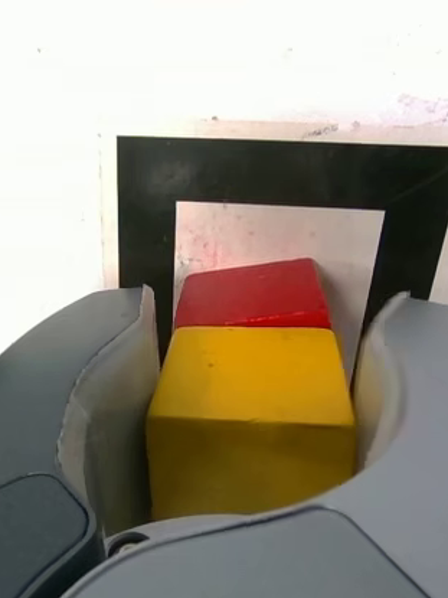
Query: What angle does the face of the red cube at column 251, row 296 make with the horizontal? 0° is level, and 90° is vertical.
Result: 90 degrees
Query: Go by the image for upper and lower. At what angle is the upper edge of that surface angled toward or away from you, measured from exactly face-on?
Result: 68 degrees away
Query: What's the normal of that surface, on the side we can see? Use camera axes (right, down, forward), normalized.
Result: [-0.12, -0.92, -0.38]
